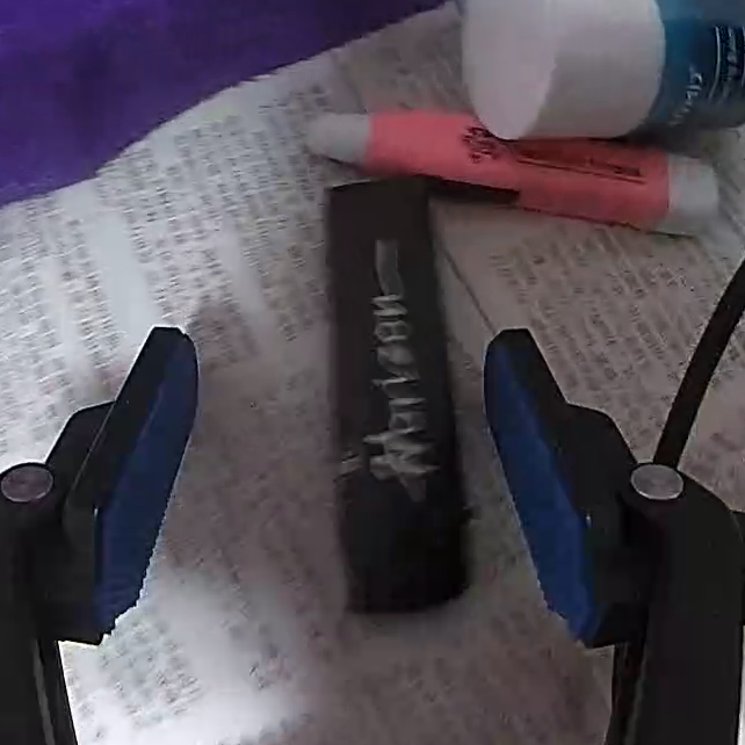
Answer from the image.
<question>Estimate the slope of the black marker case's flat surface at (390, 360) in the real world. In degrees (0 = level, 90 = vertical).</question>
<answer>6°.</answer>
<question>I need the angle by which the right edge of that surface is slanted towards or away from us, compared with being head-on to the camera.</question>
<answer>4° away.</answer>
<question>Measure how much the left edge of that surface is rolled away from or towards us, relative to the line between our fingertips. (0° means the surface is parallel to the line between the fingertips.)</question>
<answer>1° away.</answer>
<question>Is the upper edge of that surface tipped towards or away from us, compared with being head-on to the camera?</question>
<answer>Away.</answer>
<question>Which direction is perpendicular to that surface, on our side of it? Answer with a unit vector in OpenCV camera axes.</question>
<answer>[0.04, -0.28, -0.96]</answer>
